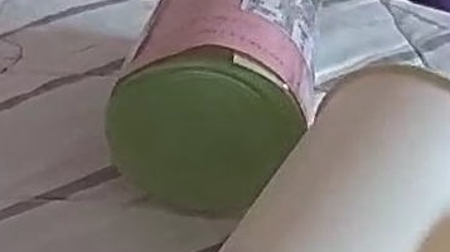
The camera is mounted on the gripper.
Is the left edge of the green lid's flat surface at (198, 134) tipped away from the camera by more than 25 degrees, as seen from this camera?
no
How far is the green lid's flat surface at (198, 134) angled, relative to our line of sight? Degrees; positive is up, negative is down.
-29
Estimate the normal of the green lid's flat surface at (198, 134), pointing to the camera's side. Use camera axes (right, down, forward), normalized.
x=-0.19, y=0.46, z=-0.87
